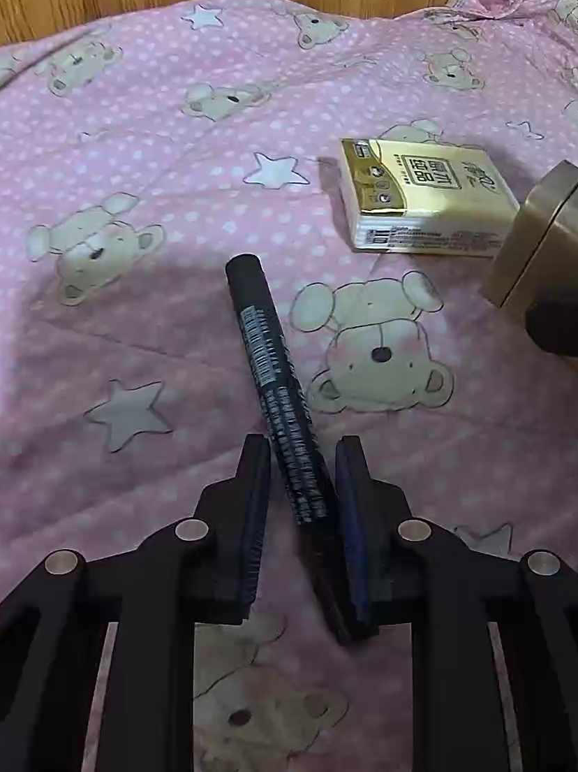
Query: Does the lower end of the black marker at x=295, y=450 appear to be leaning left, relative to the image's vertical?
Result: No.
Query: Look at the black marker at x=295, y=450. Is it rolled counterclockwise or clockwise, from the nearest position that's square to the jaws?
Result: Counterclockwise.
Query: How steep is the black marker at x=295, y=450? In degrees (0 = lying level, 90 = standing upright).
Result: 1 degree.
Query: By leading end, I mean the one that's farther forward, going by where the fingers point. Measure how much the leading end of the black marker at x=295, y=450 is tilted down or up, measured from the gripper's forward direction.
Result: Up by 48 degrees.
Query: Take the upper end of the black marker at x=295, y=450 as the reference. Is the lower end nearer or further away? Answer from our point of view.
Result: Nearer.
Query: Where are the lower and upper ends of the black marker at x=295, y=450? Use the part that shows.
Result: x=353, y=641 and x=241, y=254
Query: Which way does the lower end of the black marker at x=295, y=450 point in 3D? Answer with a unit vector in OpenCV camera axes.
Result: (0.26, 0.90, -0.34)
